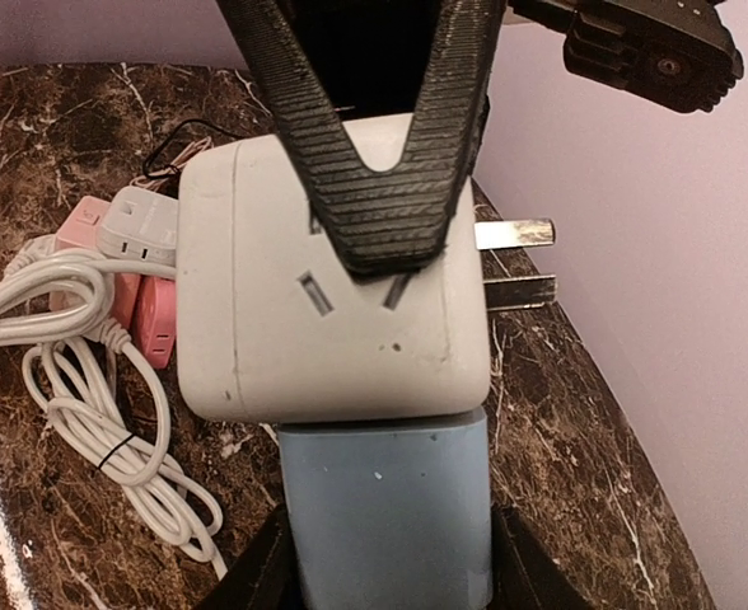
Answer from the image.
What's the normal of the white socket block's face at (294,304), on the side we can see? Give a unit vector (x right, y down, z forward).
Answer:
x=-0.17, y=-0.12, z=-0.98
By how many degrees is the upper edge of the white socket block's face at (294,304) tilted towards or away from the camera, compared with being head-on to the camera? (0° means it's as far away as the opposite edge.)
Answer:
Away by 7°
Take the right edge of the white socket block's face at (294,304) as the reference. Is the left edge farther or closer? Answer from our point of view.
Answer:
Farther
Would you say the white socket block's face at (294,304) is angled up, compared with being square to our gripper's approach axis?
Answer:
Yep
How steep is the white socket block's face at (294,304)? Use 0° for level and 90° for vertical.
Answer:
48°
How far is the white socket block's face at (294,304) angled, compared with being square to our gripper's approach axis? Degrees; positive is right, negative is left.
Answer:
-8
